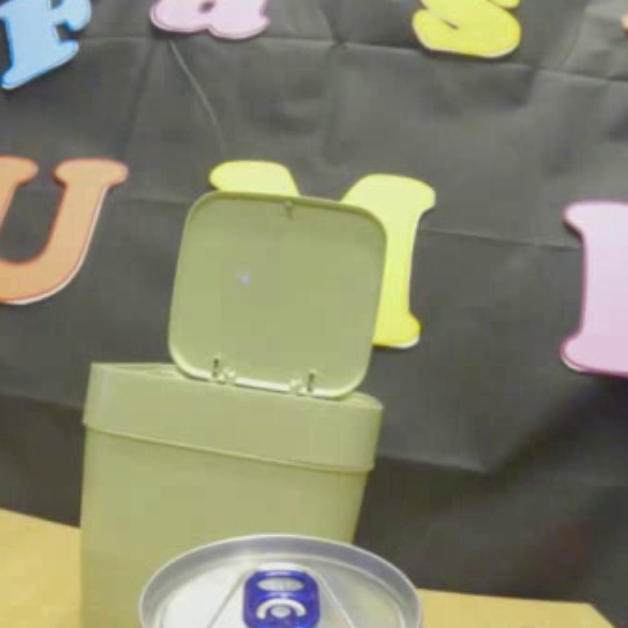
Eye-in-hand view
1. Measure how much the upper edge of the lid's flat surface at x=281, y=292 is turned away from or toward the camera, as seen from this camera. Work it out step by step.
Normal (right, down, forward): (-0.01, -0.03, -1.00)
Result: 4° away
